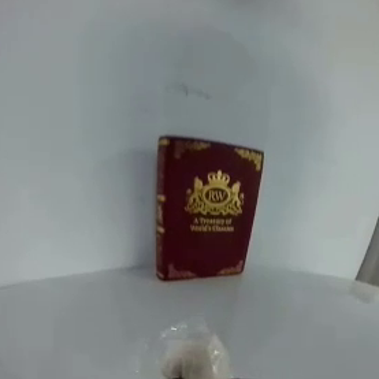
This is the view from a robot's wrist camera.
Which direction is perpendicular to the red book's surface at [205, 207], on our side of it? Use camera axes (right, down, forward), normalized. x=0.28, y=0.09, z=-0.96
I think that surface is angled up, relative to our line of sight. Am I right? no
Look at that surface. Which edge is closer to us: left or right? the left edge
